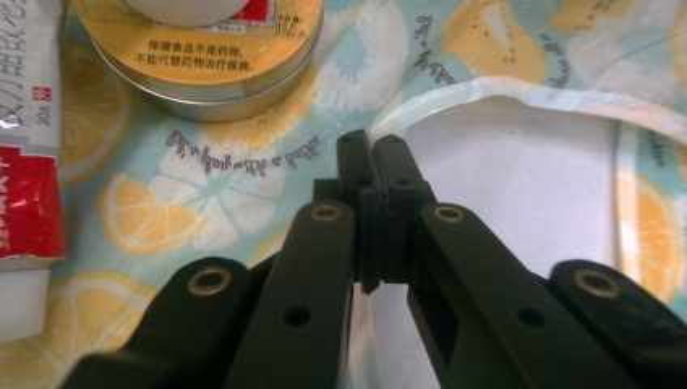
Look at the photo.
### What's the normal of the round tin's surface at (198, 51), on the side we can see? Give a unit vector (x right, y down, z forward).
(0.16, -0.25, -0.96)

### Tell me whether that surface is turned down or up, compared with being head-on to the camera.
up

